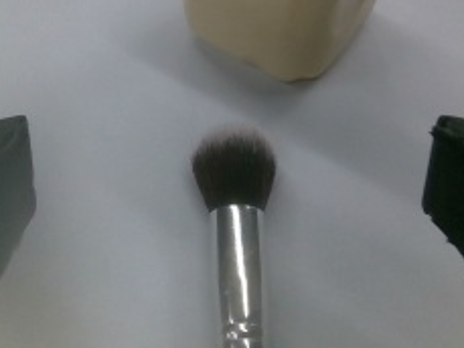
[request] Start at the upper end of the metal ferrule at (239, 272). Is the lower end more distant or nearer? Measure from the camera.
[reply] Nearer.
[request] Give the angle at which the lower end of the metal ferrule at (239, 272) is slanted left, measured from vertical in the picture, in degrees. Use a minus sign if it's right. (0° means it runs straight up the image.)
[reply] -3
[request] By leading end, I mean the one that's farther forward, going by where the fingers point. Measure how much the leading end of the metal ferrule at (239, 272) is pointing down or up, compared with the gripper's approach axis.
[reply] Up by 39 deg.
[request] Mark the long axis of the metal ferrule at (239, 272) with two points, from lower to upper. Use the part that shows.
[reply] (244, 347) and (235, 205)
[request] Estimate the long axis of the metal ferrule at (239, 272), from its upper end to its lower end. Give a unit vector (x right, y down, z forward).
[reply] x=0.05, y=0.91, z=-0.41
